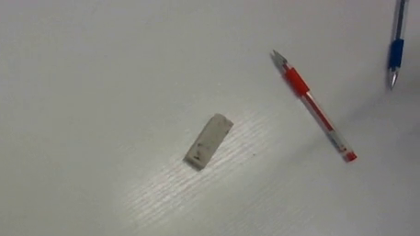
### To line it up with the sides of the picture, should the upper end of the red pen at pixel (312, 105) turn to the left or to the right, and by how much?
Turn it right by 35°

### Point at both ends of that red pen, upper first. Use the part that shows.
(273, 50) and (352, 161)

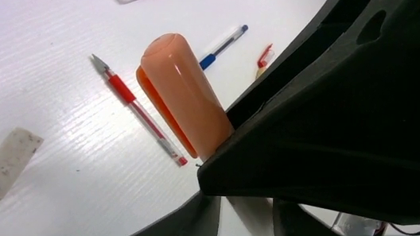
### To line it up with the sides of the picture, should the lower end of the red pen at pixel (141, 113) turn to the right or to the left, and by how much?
Turn it left by 39°

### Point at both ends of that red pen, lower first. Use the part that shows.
(183, 165) and (92, 54)

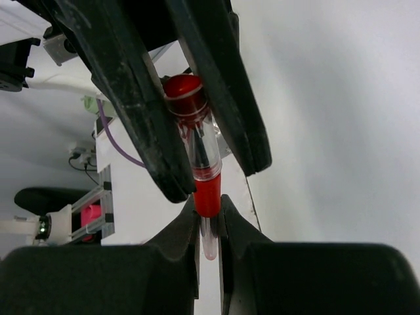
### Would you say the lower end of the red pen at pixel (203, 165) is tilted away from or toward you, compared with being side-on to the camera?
Away

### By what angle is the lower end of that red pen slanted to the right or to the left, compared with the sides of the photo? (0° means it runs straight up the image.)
Right by 7°

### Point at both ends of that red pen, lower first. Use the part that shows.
(215, 259) and (192, 72)

